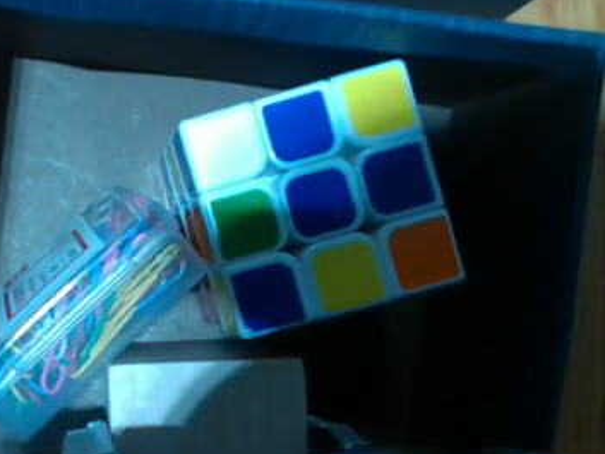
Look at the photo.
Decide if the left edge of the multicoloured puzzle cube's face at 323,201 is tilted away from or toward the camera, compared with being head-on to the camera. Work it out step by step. Normal (right, down, forward): [0.24, -0.06, -0.97]
Result: toward
